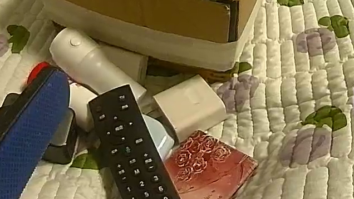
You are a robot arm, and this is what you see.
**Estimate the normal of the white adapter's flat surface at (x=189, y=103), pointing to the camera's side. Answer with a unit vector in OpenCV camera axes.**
(-0.10, -0.54, -0.83)

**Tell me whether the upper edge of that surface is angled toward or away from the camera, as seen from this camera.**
Away.

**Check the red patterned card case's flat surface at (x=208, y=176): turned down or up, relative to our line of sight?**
Up.

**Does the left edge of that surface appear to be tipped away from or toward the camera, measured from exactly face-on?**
Away.

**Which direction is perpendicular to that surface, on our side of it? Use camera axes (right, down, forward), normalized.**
(-0.24, -0.64, -0.73)

